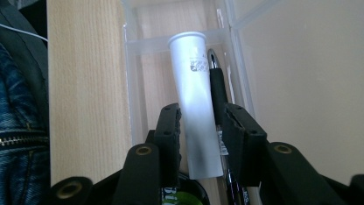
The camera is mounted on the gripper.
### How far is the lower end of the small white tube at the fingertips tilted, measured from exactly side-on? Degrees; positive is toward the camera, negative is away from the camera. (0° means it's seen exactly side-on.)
6

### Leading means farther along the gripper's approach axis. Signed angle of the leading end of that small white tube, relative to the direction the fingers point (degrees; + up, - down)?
66

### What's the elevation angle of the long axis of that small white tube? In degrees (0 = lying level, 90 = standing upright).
4 degrees

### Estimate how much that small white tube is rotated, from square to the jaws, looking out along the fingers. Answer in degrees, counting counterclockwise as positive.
8

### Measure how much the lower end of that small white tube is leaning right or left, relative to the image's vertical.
7 degrees right

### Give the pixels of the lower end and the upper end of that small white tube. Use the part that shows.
[207, 177] and [188, 32]

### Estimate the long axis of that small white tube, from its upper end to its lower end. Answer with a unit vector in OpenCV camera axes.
(0.12, 0.99, -0.11)

